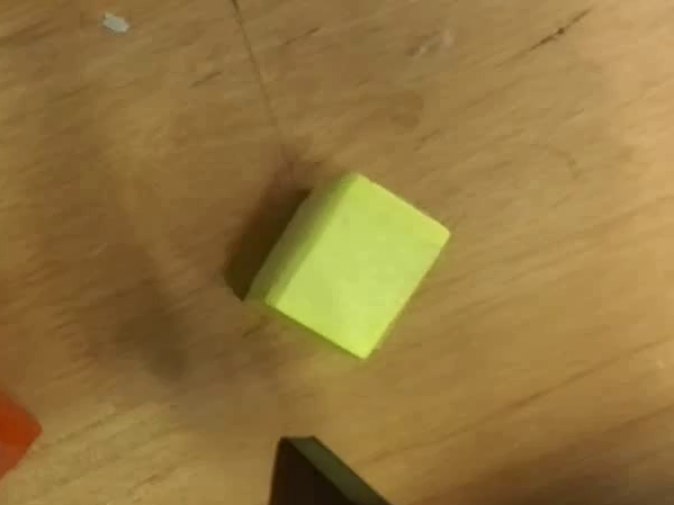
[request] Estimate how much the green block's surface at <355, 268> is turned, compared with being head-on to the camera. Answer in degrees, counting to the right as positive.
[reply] 27
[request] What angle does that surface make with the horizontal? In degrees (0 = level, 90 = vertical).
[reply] 1 degree
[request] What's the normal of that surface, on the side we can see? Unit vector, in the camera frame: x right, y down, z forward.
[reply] (0.44, 0.08, -0.89)
